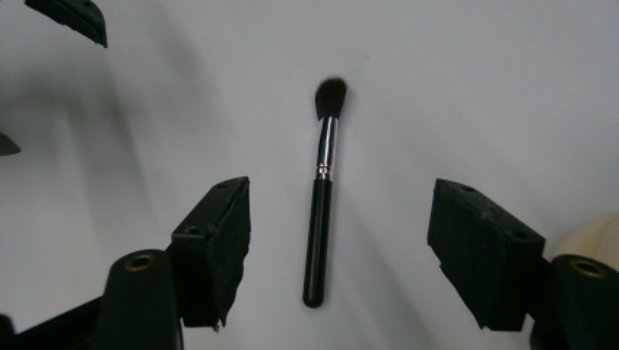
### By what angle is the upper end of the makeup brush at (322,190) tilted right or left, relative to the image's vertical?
5 degrees right.

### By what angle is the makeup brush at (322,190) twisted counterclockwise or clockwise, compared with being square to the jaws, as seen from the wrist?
7 degrees clockwise.

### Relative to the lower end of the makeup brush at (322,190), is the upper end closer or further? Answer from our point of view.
Further.

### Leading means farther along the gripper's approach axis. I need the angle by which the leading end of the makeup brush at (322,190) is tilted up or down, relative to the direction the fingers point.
49 degrees up.

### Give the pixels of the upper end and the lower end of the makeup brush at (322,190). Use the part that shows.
(332,77) and (312,307)

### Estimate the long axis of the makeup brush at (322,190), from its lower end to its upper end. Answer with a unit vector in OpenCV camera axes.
[0.10, -0.92, 0.38]

